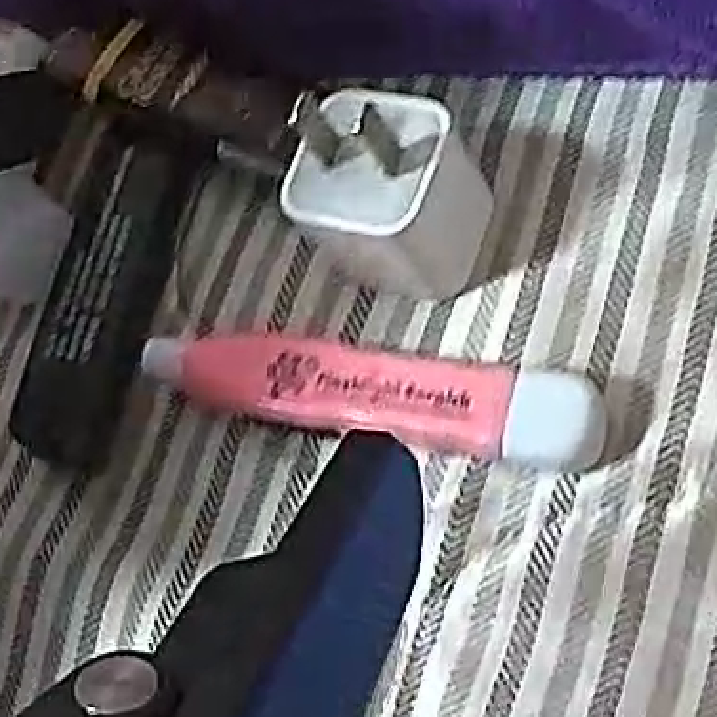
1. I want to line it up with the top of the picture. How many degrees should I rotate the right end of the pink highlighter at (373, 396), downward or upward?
turn it up by 9 degrees
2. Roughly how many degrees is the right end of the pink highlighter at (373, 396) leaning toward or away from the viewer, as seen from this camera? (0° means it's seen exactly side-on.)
toward by 28 degrees
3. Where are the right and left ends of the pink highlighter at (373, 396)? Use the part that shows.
(606, 430) and (142, 354)
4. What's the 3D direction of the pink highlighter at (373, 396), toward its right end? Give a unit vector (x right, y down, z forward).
(0.88, 0.12, -0.46)
